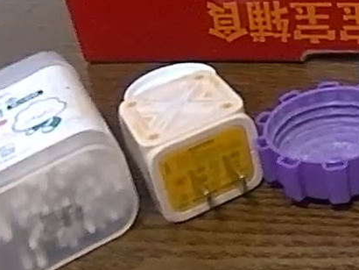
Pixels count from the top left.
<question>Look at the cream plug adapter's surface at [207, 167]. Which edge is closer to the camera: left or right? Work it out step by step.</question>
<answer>Normal (right, down, forward): (0.31, 0.40, -0.87)
Result: The left edge.</answer>
